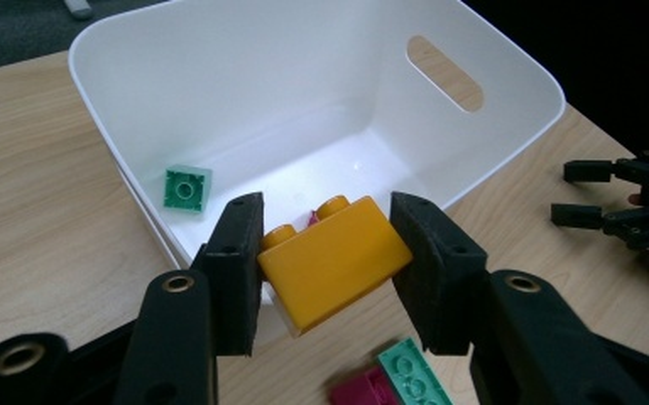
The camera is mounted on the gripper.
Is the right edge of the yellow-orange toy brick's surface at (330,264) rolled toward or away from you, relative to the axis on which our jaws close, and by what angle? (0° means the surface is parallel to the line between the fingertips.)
away by 4 degrees
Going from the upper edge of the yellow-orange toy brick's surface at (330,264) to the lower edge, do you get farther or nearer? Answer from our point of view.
nearer
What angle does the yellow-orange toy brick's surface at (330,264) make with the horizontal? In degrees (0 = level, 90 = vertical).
8 degrees
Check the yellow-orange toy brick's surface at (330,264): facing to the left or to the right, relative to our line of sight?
right
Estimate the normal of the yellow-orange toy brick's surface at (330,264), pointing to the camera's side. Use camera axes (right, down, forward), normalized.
x=0.15, y=-0.40, z=-0.90
